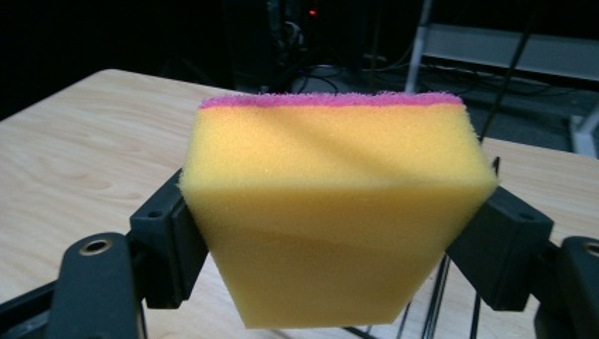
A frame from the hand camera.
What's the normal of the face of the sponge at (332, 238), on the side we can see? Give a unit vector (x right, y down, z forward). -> x=0.03, y=0.73, z=-0.68
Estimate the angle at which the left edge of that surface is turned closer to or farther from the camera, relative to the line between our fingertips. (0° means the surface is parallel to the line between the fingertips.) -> closer by 2 deg
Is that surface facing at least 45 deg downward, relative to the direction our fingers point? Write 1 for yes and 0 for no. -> 0
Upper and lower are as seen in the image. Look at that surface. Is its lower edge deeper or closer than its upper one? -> deeper
